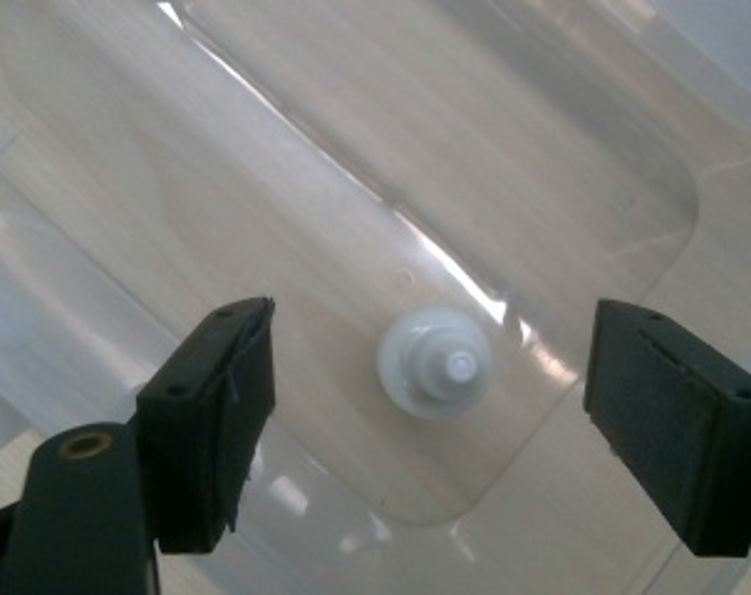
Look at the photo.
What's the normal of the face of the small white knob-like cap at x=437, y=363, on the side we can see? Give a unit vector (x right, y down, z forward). [0.05, -0.09, -0.99]
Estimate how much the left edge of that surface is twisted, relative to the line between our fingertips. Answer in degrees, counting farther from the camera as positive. -3
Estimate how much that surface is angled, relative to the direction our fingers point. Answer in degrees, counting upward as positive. 22
